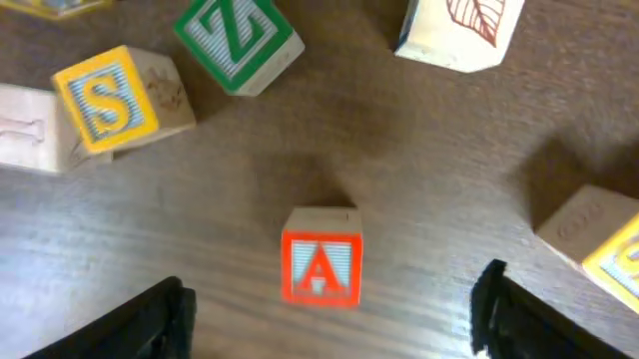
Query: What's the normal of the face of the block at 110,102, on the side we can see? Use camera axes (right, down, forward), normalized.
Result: (-0.07, 0.22, -0.97)
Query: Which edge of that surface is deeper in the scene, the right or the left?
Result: Left.
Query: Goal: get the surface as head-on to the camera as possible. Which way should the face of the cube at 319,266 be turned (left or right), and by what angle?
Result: Turn it 5° right.
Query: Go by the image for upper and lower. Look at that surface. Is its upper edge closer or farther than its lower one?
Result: Closer.
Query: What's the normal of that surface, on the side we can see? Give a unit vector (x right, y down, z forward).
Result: (-0.07, 0.21, -0.97)
